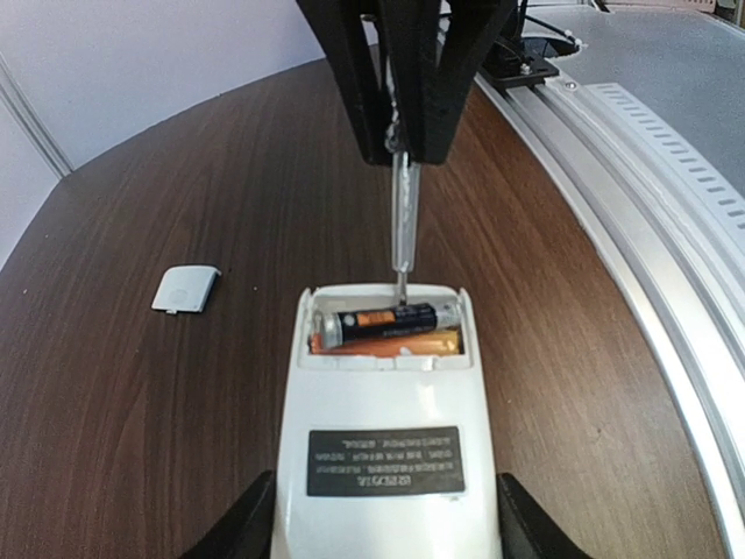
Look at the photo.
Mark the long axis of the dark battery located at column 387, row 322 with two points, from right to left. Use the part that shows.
column 460, row 314 and column 315, row 331
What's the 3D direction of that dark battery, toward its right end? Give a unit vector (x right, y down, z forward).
[0.98, -0.10, 0.15]
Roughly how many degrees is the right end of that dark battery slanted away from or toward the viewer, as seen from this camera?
away from the viewer by 11 degrees
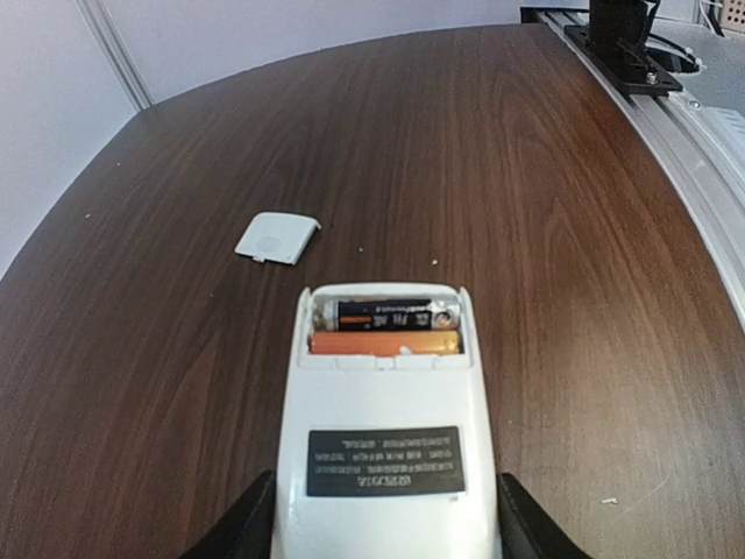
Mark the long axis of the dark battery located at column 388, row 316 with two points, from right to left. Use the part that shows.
column 460, row 315 and column 315, row 315
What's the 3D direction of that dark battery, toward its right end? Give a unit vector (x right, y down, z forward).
[1.00, -0.01, -0.05]
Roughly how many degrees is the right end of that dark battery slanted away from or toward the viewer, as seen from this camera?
toward the viewer by 1 degree
